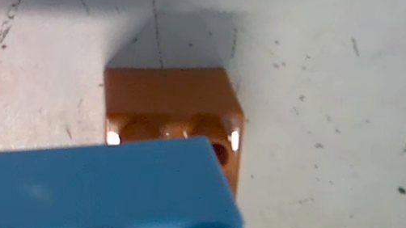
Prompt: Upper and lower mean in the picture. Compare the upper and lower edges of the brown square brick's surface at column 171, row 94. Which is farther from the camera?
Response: Upper.

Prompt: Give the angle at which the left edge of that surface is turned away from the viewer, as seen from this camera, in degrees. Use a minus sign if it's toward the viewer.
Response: -6

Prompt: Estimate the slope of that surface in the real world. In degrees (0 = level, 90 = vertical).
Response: 88°.

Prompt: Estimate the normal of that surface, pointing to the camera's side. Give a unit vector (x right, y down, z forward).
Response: x=0.09, y=-0.80, z=-0.59

